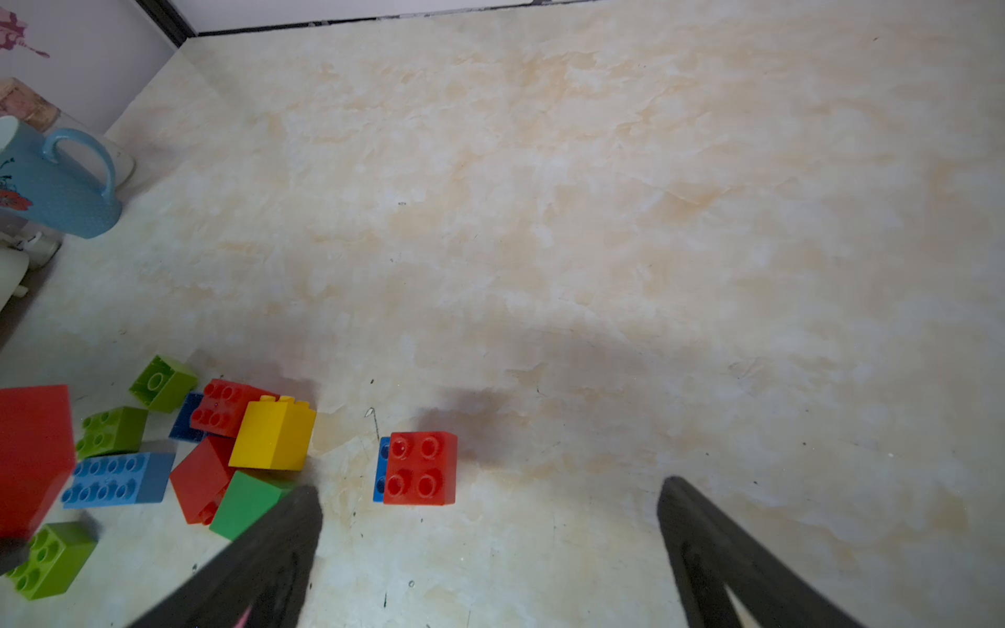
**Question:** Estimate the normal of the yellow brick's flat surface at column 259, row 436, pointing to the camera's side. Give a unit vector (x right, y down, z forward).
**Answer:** [-0.16, -0.42, -0.89]

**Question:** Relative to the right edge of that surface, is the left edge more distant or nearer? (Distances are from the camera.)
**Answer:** more distant

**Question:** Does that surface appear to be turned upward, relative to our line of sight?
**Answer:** yes

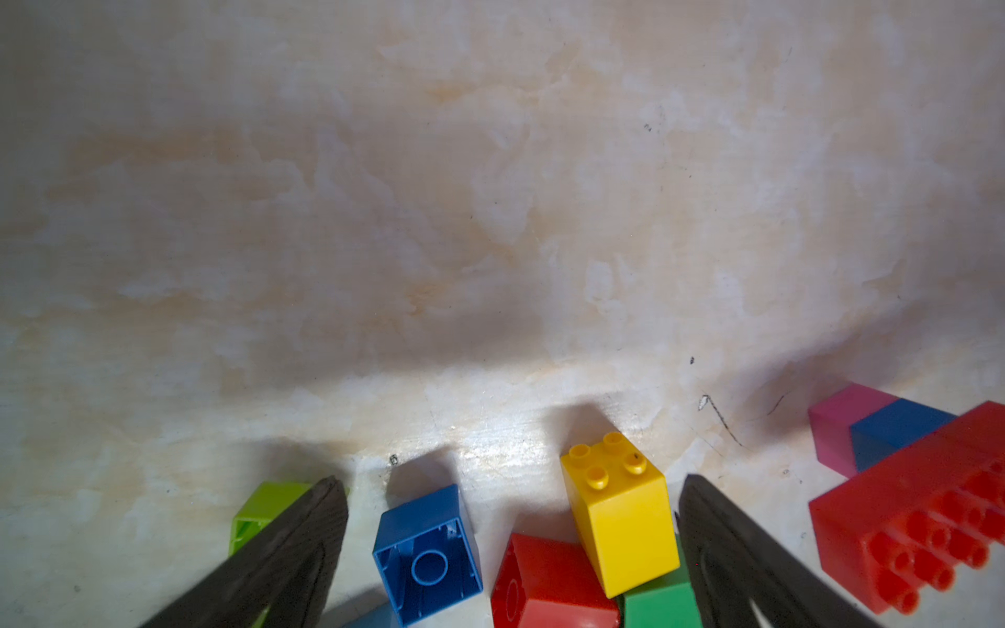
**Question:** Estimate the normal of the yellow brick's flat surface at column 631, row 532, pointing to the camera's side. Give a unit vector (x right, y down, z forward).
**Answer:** [0.17, 0.14, -0.97]

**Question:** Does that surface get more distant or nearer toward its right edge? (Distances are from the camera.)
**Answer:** more distant

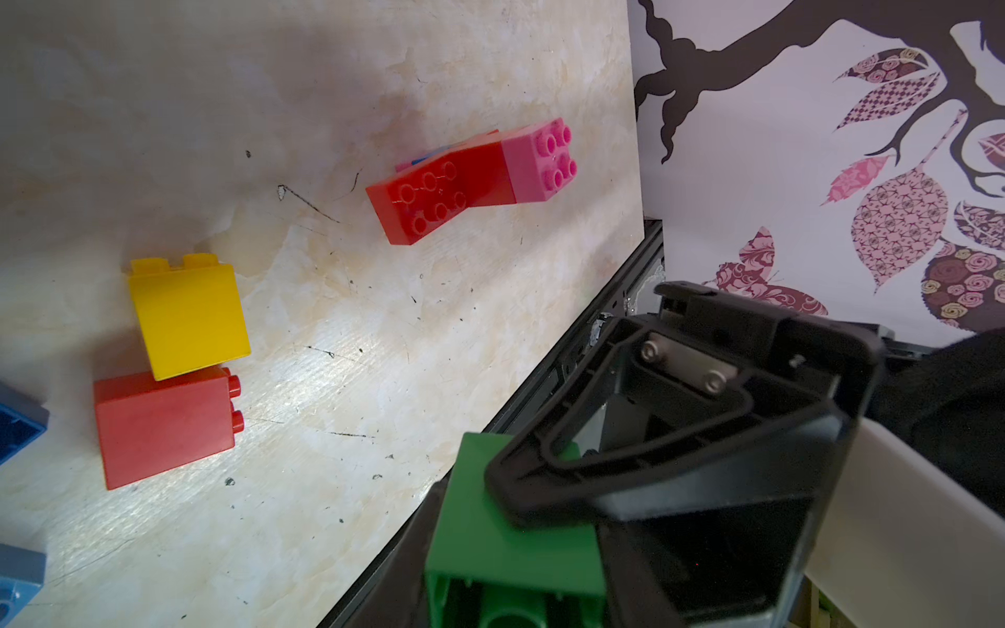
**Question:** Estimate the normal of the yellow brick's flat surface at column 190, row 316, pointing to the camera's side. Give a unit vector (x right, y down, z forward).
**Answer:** [0.74, 0.14, -0.65]

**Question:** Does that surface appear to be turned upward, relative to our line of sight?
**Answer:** no

